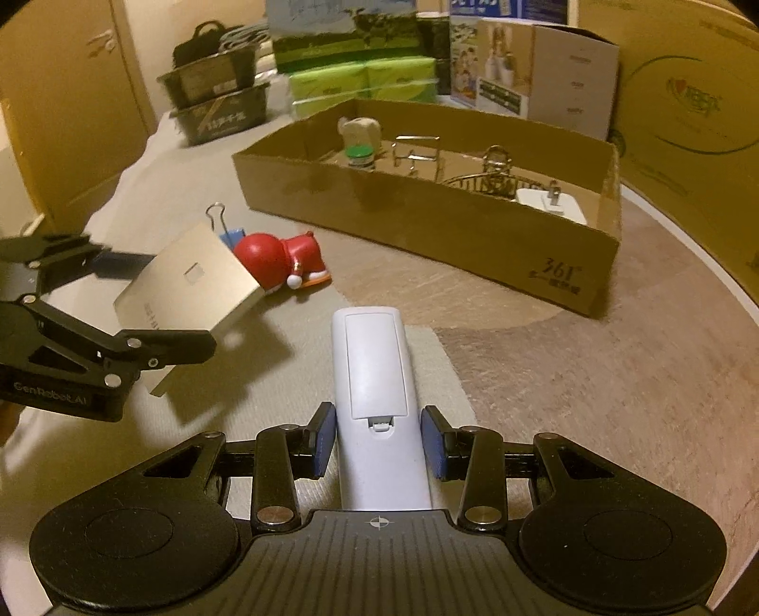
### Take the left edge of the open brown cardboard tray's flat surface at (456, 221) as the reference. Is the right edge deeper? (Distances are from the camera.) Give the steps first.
Normal (right, down, forward): (-0.51, 0.67, -0.54)
Result: No.

